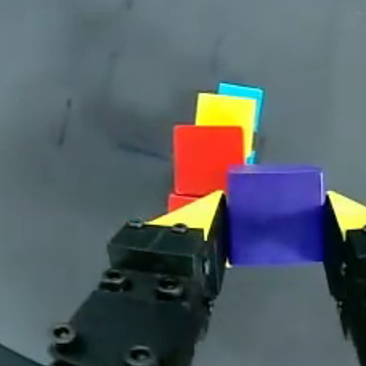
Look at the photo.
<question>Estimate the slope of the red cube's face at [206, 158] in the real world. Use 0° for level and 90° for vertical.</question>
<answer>1 deg</answer>
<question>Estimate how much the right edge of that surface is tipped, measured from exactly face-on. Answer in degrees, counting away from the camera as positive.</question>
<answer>-5</answer>
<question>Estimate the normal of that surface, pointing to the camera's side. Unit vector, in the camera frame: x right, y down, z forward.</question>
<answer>x=-0.15, y=0.12, z=-0.98</answer>
